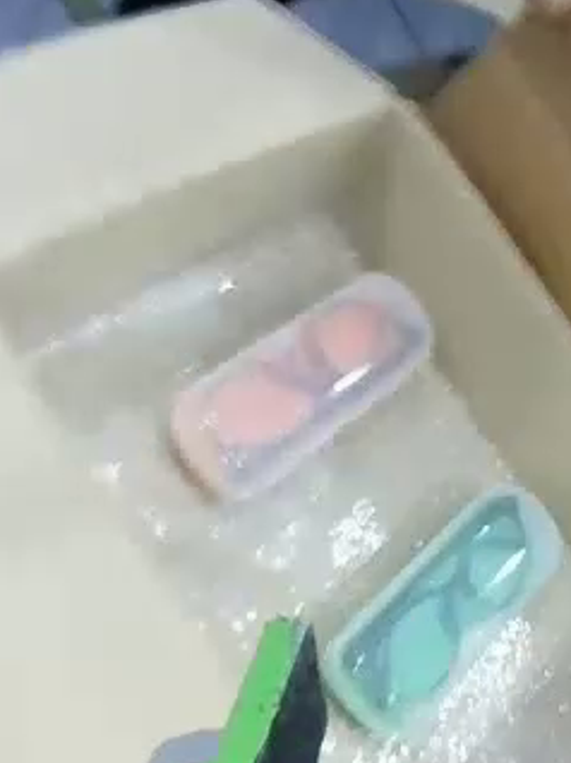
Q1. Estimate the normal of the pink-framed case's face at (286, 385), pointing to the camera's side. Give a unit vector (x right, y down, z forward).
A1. (0.35, -0.21, -0.91)

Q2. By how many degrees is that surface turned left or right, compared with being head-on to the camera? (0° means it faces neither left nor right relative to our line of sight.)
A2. right by 21 deg

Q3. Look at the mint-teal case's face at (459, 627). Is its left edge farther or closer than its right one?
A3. closer

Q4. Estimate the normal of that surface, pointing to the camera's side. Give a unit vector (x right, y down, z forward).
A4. (0.40, -0.22, -0.89)

